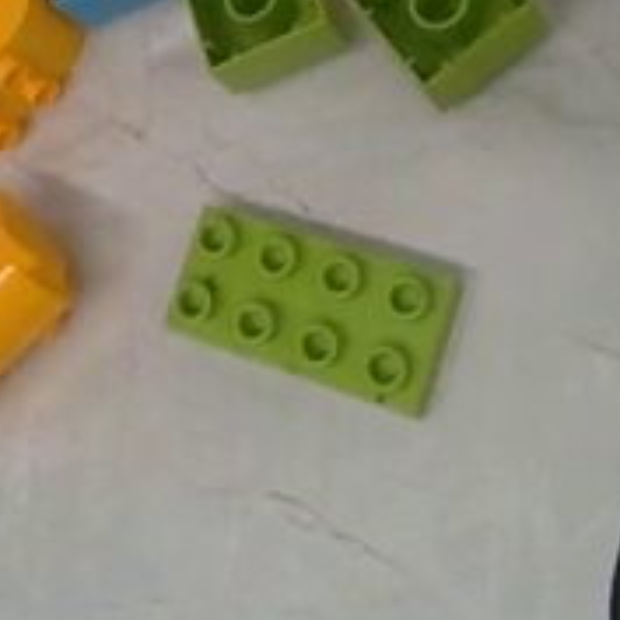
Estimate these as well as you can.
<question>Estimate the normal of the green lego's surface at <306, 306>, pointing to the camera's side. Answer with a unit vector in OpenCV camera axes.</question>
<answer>[-0.29, -0.16, -0.95]</answer>
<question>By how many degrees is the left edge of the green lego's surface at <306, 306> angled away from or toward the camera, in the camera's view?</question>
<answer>17 degrees away</answer>
